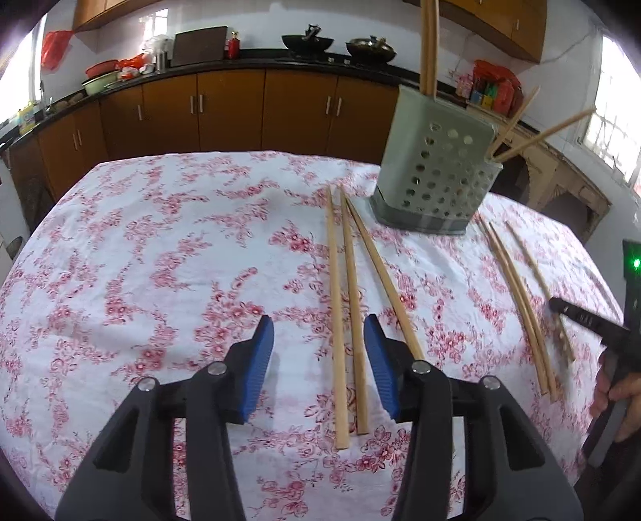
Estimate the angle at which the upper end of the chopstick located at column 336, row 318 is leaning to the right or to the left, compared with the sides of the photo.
3° to the left.
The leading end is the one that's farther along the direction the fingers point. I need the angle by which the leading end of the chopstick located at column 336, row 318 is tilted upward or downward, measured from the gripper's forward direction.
31° upward.
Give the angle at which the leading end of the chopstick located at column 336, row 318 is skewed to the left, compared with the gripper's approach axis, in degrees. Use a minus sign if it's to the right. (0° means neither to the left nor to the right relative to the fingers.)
0
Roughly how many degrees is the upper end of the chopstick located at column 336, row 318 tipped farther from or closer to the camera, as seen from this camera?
42° farther from the camera.
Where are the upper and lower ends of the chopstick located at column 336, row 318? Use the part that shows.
column 328, row 185 and column 342, row 449
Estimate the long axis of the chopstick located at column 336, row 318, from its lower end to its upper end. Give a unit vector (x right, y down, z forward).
x=-0.01, y=-0.72, z=0.69
